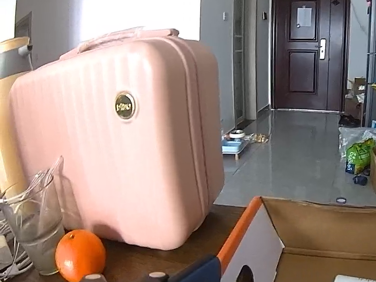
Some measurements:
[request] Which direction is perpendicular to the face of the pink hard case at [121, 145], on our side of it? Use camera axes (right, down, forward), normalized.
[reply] x=-0.42, y=0.32, z=-0.85
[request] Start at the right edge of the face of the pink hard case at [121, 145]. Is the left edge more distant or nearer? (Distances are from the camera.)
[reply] more distant
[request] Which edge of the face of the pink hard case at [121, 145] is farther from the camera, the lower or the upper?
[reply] lower
